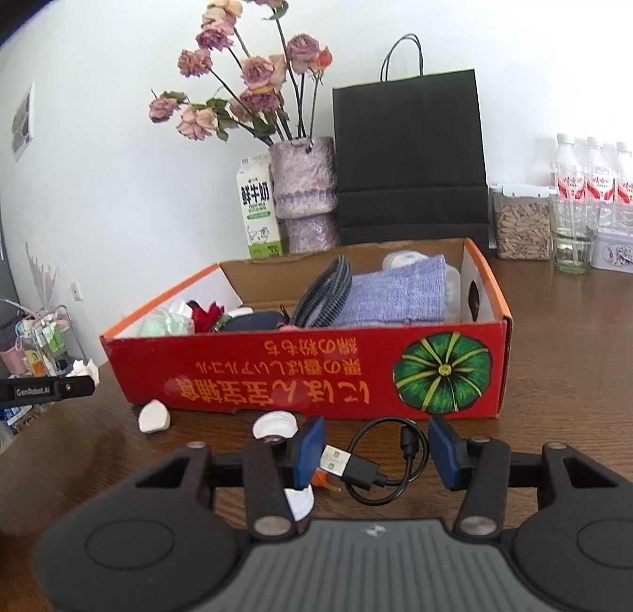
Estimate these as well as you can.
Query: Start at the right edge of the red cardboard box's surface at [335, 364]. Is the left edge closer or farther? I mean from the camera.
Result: farther
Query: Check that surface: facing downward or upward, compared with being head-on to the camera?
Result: down
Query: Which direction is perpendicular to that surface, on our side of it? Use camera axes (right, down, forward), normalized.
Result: [-0.26, 0.42, -0.87]
